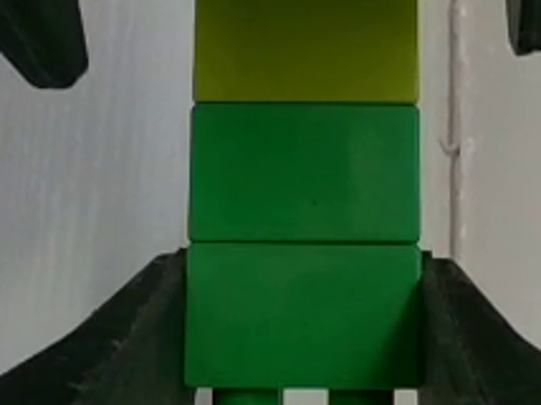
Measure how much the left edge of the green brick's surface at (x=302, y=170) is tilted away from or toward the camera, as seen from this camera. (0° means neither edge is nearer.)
1 deg away

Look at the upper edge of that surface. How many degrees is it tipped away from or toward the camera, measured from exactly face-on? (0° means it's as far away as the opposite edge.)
10 deg away

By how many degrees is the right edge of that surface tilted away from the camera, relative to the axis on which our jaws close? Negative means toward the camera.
2

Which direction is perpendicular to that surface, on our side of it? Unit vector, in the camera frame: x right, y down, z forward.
[-0.05, -0.14, -0.99]

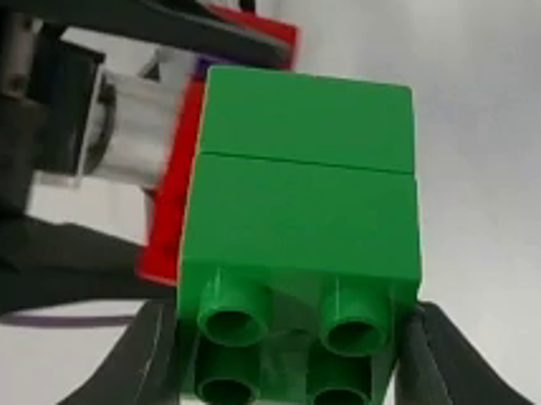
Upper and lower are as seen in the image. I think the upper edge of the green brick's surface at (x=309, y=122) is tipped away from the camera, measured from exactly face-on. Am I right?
yes

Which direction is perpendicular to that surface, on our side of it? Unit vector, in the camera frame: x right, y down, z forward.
[0.07, -0.68, -0.73]

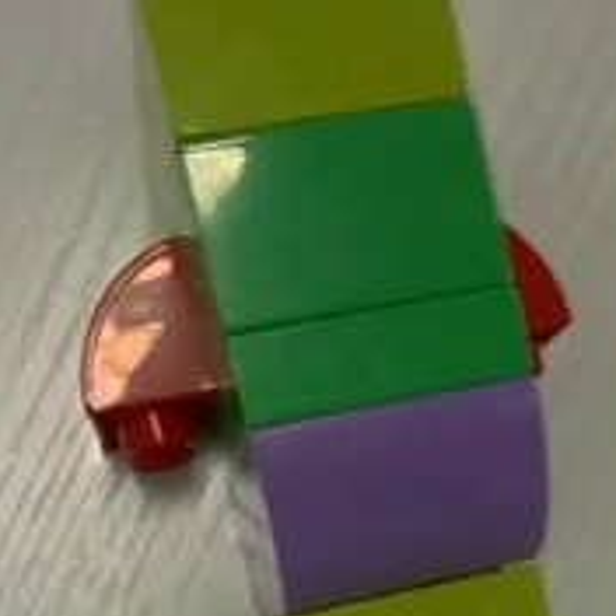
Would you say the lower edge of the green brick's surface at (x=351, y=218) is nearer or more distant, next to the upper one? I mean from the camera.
nearer

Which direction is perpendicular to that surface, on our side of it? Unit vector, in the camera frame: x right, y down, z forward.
[0.07, -0.22, -0.97]

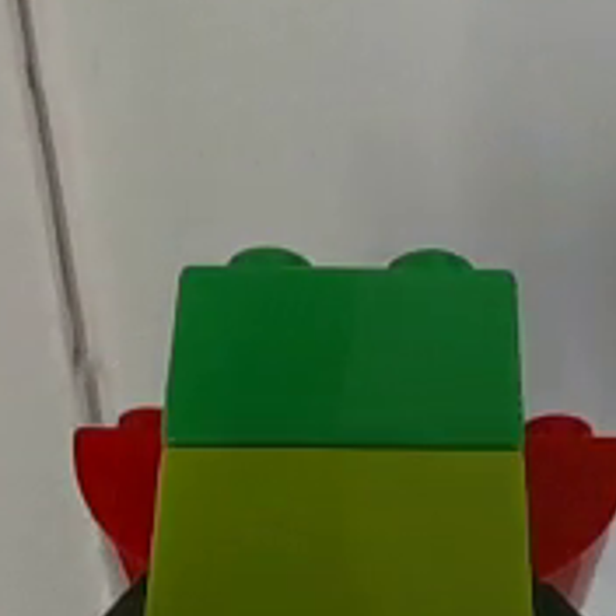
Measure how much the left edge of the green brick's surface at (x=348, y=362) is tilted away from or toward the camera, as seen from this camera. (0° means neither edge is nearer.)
4 deg away

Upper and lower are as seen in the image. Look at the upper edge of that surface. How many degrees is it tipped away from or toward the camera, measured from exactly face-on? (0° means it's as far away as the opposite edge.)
33 deg away

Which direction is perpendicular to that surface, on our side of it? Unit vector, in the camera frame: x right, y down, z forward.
[-0.09, -0.57, -0.81]

